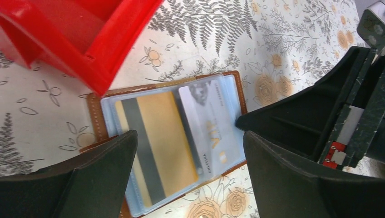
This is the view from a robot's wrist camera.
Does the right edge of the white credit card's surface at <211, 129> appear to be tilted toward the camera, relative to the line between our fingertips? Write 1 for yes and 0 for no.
0
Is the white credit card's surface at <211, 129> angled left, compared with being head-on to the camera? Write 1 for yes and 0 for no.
0
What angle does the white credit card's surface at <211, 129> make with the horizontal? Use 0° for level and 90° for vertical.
2°
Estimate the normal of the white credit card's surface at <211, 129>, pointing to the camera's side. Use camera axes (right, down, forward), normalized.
(0.51, -0.15, -0.85)
